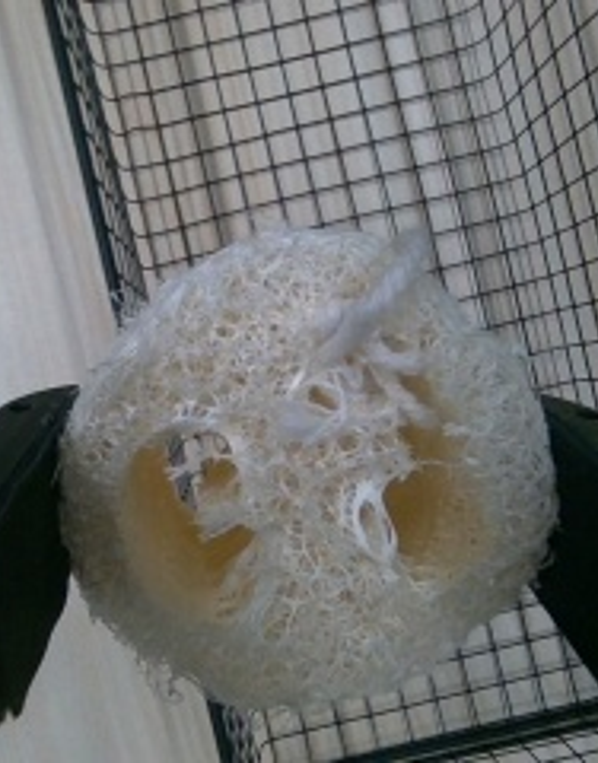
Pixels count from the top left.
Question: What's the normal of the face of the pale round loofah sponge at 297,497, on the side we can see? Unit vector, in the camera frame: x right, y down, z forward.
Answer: x=0.08, y=0.21, z=-0.98

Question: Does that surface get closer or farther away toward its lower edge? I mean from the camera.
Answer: farther away

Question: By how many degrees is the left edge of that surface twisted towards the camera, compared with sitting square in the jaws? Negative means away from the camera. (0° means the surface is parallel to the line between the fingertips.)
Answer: -2

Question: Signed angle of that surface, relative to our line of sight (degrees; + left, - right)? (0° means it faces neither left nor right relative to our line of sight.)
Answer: -5

